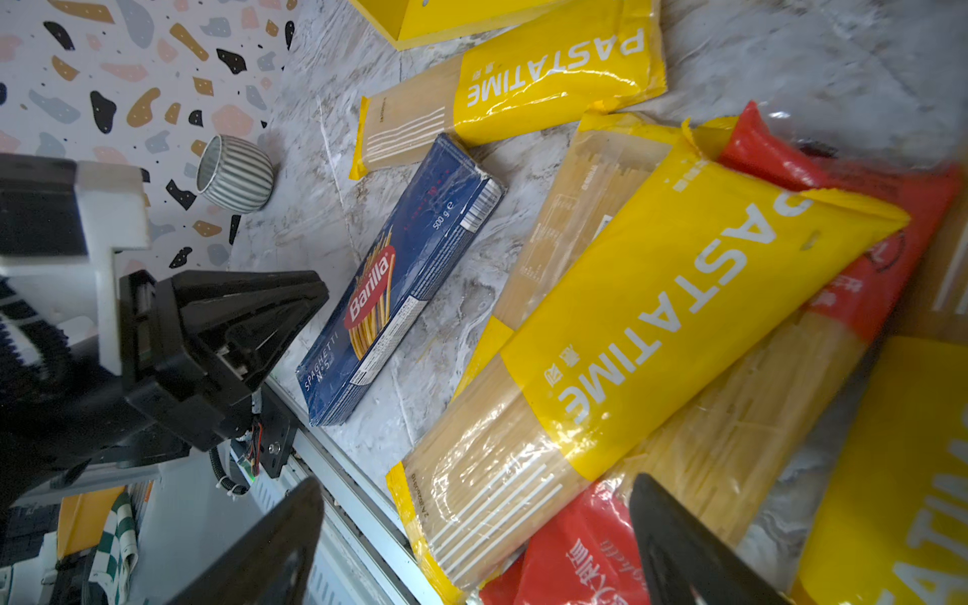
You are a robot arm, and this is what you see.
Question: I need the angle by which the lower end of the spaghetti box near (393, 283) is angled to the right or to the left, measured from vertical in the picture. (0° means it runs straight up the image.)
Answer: 34° to the left.

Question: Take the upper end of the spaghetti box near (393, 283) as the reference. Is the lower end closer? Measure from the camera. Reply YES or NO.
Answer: NO

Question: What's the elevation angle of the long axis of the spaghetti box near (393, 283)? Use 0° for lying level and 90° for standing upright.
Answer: 0°.

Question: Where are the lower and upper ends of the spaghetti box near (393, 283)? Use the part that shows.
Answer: (301, 419) and (477, 160)

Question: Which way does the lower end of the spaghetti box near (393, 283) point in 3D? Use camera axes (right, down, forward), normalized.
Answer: (-0.62, 0.74, 0.26)

